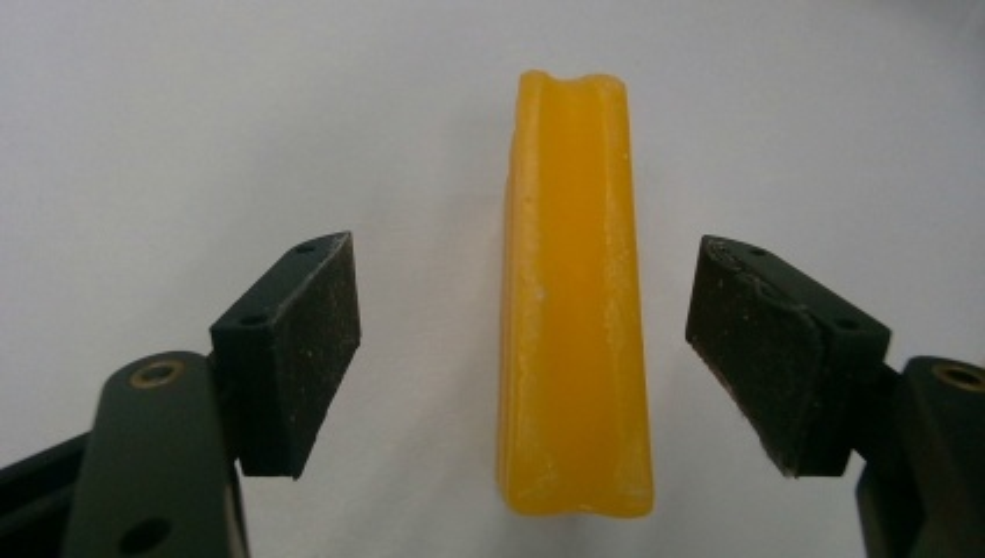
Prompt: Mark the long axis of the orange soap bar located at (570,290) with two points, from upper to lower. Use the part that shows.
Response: (569,69) and (571,514)

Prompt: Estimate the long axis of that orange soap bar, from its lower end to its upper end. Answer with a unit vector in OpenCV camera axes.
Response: [0.05, -0.94, 0.33]

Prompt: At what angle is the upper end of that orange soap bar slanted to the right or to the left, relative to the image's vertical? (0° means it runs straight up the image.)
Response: 0°

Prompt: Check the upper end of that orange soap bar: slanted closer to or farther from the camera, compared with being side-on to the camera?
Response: farther from the camera

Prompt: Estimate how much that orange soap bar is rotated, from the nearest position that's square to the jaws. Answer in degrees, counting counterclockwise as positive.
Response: -3

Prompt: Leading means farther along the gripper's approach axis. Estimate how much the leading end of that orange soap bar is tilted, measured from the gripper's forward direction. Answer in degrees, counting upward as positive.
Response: 53

